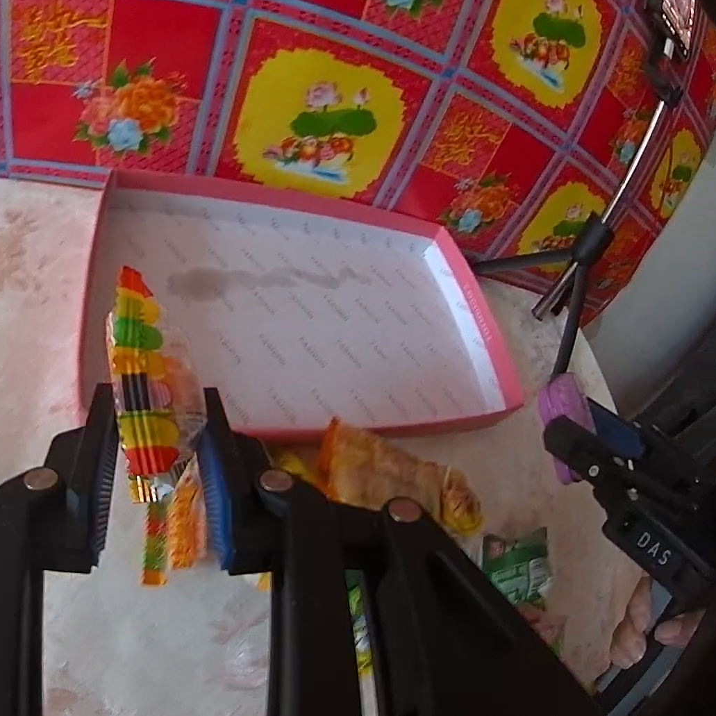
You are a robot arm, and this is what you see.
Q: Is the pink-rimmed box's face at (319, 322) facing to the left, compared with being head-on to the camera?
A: Nope
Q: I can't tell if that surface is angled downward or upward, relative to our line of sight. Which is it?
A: Upward
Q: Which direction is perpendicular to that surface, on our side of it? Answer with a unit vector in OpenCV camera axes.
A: [0.50, -0.50, -0.70]
